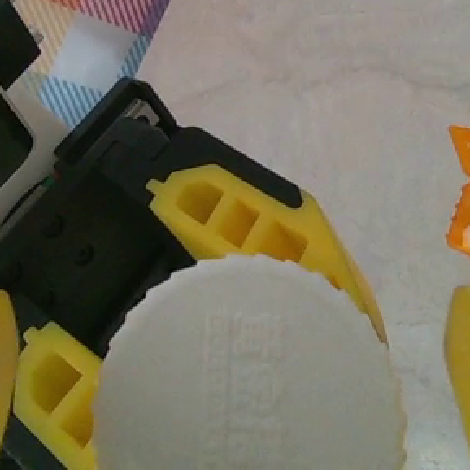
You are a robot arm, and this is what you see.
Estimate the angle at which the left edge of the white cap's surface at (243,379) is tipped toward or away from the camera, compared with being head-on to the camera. 6° away from the camera
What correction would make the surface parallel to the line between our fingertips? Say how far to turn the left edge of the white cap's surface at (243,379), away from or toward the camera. turn it 7° toward the camera
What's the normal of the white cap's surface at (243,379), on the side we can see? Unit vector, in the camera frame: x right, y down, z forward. [-0.11, -0.14, -0.98]
